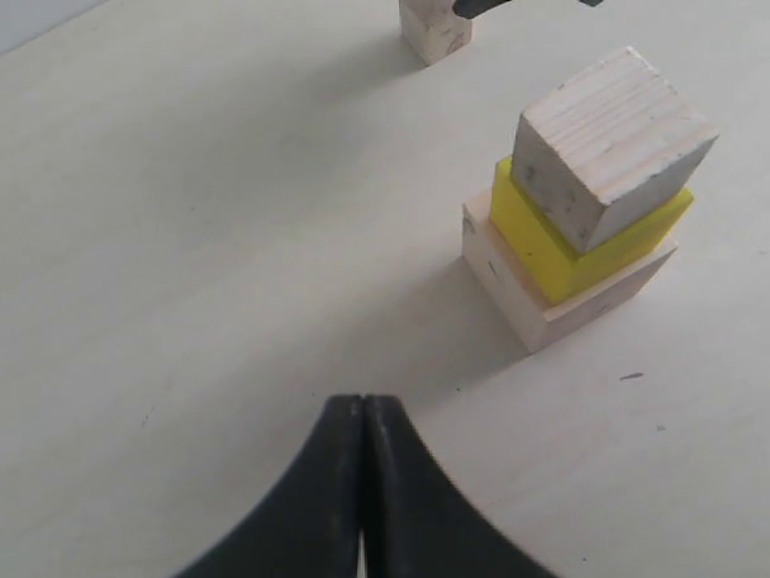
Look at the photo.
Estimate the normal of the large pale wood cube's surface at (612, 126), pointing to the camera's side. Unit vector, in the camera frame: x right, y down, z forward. x=-0.11, y=-0.32, z=-0.94
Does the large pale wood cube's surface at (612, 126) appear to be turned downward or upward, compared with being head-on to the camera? upward
